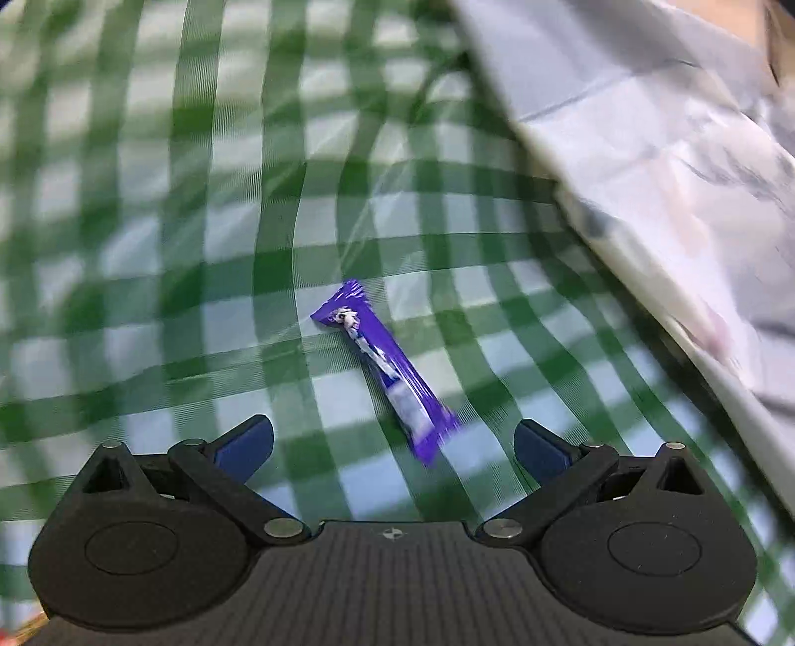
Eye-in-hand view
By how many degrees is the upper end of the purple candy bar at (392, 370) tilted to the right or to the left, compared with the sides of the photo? left by 35°
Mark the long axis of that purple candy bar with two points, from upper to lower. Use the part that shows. (335, 288) and (449, 451)
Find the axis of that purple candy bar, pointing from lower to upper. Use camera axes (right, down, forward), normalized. x=-0.57, y=-0.80, z=0.21
